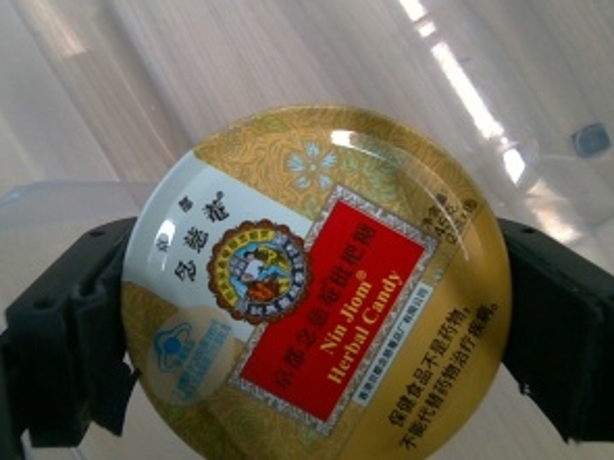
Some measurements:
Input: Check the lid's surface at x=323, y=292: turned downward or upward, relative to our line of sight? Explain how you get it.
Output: Normal (right, down, forward): (0.07, 0.12, -0.99)
Result: downward
